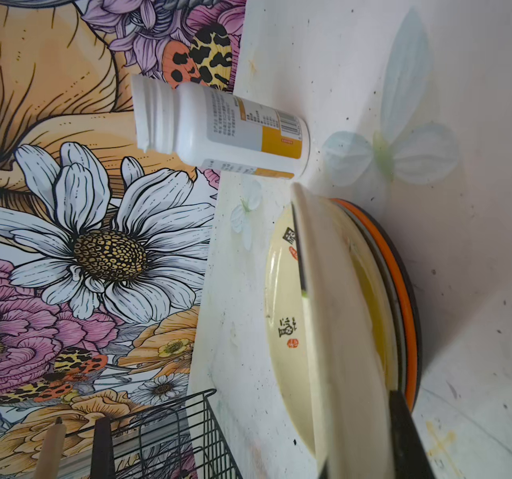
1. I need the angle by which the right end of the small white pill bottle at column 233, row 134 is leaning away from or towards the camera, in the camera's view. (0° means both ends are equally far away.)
away by 11 deg
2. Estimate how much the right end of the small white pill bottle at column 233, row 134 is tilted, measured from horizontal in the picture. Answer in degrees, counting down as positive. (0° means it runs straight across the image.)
12
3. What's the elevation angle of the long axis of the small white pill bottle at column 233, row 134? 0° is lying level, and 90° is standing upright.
85 deg
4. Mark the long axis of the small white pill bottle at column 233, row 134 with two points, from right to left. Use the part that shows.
column 309, row 150 and column 132, row 113
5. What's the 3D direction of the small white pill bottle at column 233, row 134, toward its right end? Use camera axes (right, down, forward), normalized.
x=0.97, y=-0.02, z=0.25
